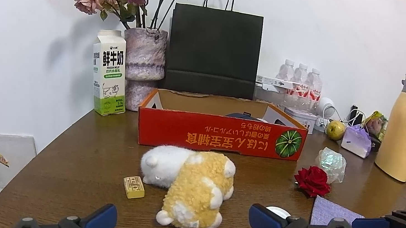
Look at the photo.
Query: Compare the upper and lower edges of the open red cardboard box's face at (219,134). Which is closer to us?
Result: the upper edge
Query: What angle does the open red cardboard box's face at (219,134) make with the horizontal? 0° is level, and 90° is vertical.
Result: 88 degrees
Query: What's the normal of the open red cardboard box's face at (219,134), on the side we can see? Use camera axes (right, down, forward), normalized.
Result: [0.07, 0.30, -0.95]
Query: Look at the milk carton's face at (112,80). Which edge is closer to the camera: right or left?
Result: the left edge
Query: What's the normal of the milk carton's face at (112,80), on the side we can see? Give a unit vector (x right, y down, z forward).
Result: [0.70, 0.26, -0.67]
